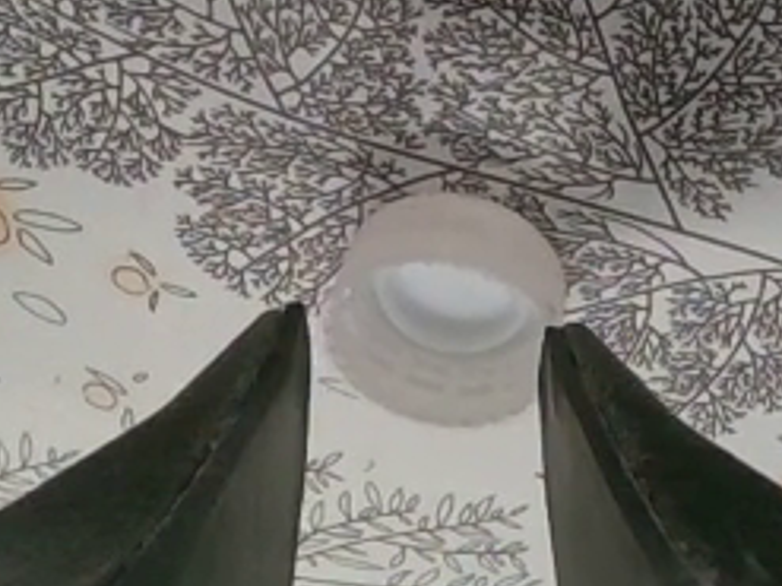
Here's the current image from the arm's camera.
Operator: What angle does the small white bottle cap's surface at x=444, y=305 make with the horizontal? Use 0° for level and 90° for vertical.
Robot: 13°
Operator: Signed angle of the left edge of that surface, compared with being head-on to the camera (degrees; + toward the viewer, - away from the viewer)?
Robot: -12
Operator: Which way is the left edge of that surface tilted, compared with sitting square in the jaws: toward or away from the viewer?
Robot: away from the viewer
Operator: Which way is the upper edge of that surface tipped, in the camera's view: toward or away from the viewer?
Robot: toward the viewer
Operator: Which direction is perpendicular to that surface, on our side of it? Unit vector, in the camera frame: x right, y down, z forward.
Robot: x=-0.22, y=0.49, z=-0.84
